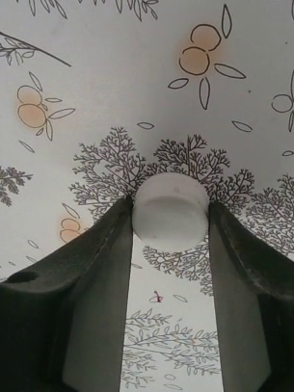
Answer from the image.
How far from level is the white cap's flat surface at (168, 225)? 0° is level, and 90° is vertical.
5°
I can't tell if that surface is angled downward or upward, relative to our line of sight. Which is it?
down
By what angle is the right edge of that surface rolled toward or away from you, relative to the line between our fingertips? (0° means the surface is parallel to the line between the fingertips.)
toward by 1°
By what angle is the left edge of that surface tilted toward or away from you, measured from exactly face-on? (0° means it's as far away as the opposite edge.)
away by 3°
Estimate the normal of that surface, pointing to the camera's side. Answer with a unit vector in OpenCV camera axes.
(-0.09, 0.60, -0.80)
